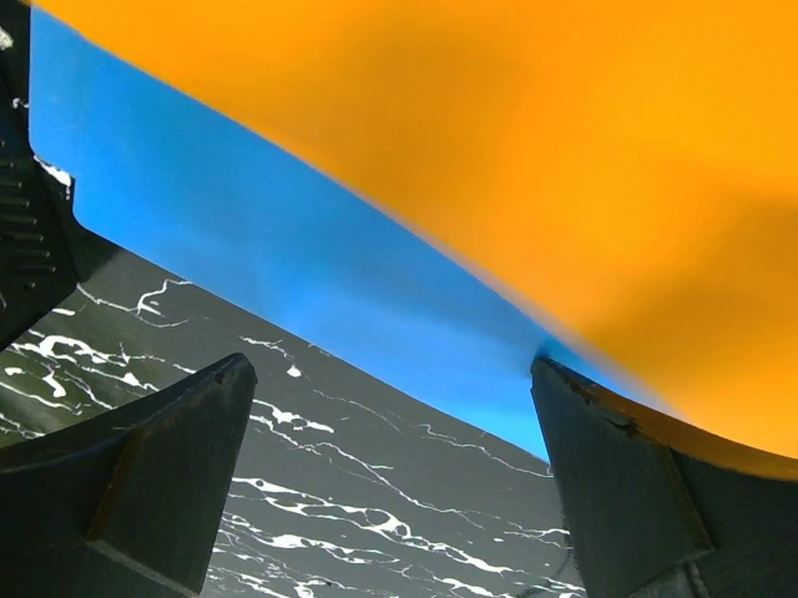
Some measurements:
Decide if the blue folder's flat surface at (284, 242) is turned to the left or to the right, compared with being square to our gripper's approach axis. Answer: to the left
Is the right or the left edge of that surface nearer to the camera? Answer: the right edge
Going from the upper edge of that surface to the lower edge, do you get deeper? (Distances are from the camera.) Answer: yes
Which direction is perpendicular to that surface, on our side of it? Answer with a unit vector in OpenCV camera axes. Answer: [-0.22, 0.62, -0.75]
